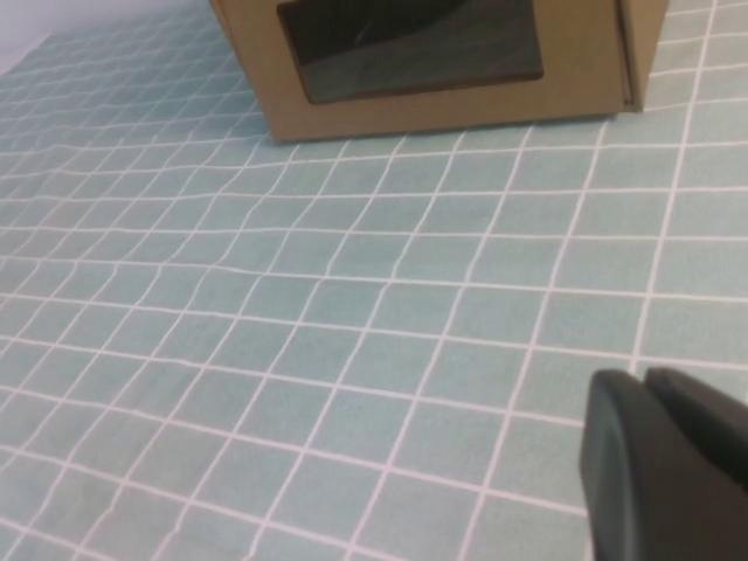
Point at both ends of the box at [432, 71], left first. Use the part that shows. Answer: [218, 80] and [661, 59]
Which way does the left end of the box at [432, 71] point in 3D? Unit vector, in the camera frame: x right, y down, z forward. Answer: (-0.88, -0.10, 0.46)
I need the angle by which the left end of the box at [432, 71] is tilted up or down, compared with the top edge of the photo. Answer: 3 degrees down.
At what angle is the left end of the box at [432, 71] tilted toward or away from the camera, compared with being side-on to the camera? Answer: 25 degrees away from the camera.
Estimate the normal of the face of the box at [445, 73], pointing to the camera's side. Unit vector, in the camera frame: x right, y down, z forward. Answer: (-0.40, 0.68, -0.62)
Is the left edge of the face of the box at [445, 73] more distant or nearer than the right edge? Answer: More distant.
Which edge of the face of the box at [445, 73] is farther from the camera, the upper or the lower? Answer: The lower edge.
